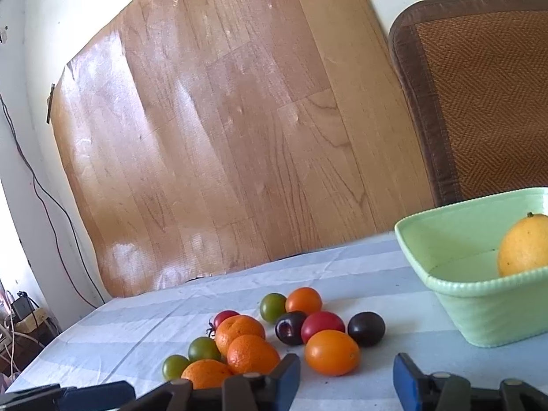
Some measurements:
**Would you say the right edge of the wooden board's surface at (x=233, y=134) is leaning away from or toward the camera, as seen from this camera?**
Toward the camera.

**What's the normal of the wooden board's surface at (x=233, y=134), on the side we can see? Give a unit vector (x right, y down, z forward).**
[-0.41, 0.27, -0.87]

